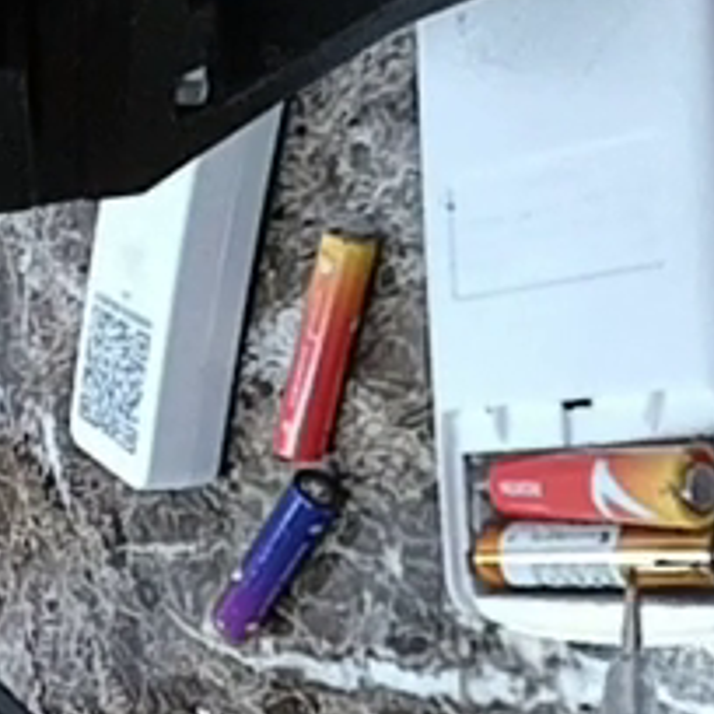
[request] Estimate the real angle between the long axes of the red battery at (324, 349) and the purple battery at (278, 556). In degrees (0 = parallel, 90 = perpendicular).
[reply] 19 degrees
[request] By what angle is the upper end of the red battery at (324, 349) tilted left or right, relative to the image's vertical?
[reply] right by 14 degrees
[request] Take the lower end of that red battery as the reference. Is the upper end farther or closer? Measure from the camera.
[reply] closer
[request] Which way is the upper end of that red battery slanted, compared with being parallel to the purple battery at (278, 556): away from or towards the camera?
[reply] away from the camera
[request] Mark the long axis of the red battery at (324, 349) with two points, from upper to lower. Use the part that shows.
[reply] (354, 234) and (297, 464)
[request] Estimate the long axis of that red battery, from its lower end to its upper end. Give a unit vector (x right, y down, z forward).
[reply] [0.24, -0.92, -0.32]
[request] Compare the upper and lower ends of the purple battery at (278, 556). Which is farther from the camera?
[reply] the lower end
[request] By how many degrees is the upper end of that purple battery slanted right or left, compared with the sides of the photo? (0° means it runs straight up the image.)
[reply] right by 33 degrees
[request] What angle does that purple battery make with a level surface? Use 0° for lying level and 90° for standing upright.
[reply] 3 degrees
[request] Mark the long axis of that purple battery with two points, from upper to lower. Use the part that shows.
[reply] (331, 474) and (226, 639)
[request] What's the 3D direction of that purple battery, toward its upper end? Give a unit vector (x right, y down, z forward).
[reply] [0.48, -0.74, -0.47]
